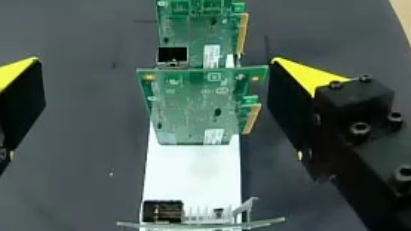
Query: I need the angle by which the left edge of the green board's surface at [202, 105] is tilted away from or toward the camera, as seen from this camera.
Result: 3 degrees toward the camera
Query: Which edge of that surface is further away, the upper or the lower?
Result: the lower edge
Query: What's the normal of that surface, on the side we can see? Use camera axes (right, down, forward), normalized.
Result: (0.03, 0.92, -0.40)
